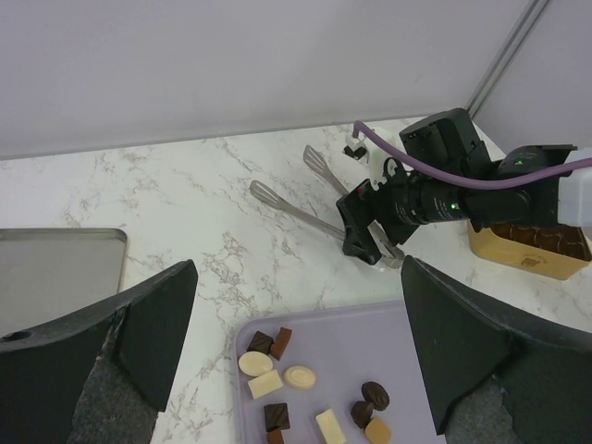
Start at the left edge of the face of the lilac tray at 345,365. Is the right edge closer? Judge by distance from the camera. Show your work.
Normal (right, down, forward): x=0.17, y=-0.61, z=-0.77
Result: No
